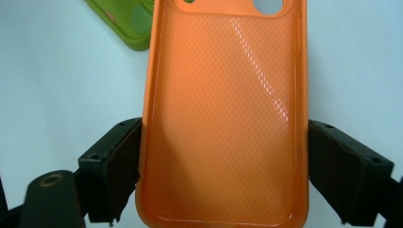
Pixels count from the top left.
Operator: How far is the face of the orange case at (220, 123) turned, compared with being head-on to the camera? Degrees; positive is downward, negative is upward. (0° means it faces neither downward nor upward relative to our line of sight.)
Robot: -5
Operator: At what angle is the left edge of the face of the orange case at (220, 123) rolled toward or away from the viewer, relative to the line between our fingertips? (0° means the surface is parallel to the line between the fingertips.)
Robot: 2° away from the viewer
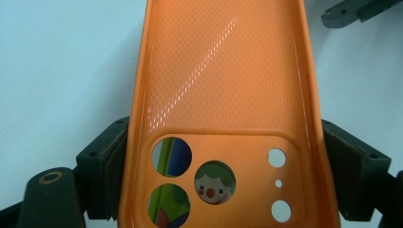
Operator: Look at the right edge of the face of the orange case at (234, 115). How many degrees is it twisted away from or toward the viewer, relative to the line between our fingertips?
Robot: 1° away from the viewer
